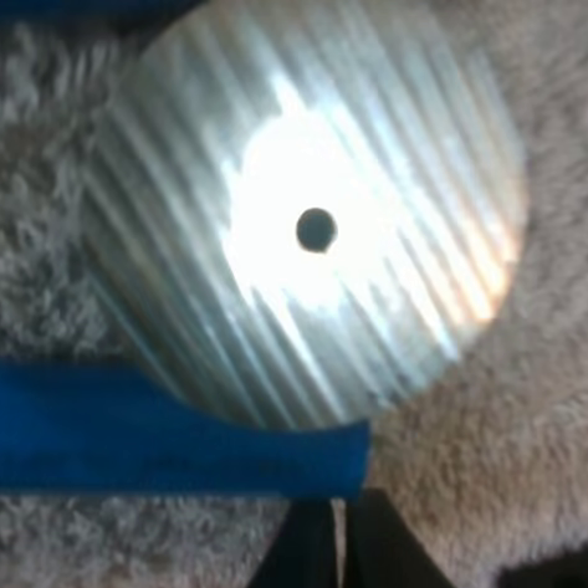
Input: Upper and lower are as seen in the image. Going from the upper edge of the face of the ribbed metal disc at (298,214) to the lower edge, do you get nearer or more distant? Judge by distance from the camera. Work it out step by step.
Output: Normal (right, down, forward): (0.17, 0.30, -0.94)
Result: More distant
